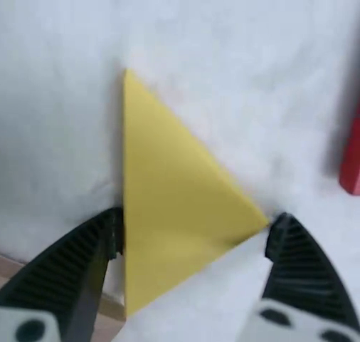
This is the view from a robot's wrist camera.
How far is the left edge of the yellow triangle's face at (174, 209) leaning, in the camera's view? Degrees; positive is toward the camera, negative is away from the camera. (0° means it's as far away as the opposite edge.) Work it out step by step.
Normal (right, down, forward): (0.07, 0.45, -0.89)
Result: 4

